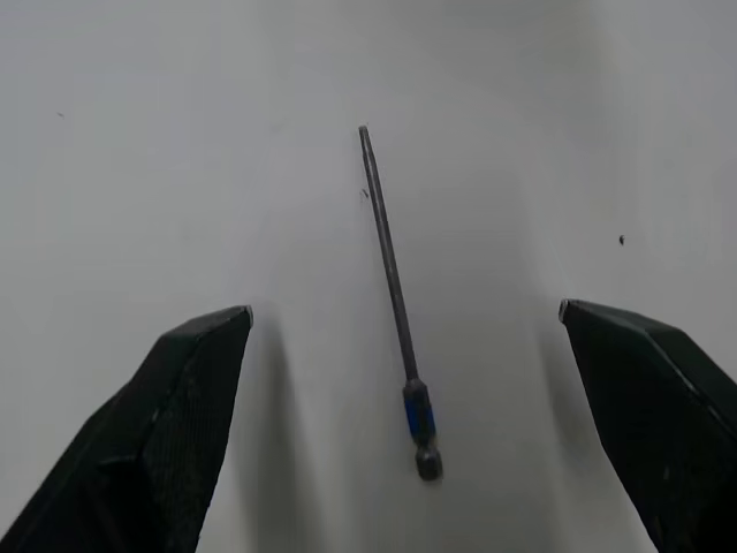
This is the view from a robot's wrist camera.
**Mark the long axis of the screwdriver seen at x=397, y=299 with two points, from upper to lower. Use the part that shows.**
x=363, y=125 and x=433, y=480

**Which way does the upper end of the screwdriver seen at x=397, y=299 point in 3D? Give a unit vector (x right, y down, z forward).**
(-0.18, -0.97, 0.18)

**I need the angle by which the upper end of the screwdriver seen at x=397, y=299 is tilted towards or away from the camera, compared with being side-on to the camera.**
8° away

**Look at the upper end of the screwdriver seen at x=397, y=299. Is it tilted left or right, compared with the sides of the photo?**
left

